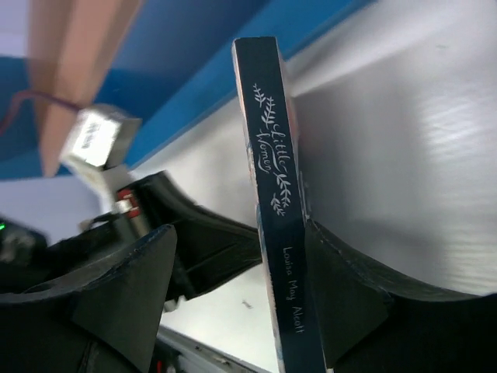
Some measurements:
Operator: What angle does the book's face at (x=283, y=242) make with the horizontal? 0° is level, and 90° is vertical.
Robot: 56 degrees.
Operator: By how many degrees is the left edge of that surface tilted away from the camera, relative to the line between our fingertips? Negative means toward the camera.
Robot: -4
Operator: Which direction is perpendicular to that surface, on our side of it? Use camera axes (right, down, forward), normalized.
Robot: [0.06, -0.04, -1.00]
